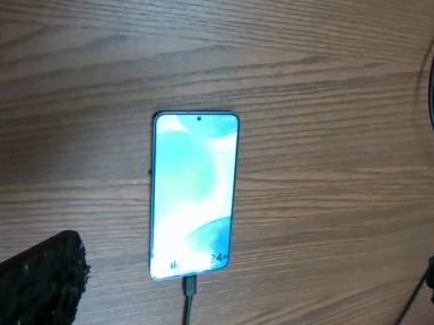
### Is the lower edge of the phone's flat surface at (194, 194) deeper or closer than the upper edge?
Deeper.

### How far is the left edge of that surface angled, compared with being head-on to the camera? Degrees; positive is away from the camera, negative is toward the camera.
-14

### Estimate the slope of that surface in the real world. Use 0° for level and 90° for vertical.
2°.

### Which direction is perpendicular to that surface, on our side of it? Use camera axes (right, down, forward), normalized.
x=0.27, y=0.33, z=-0.90

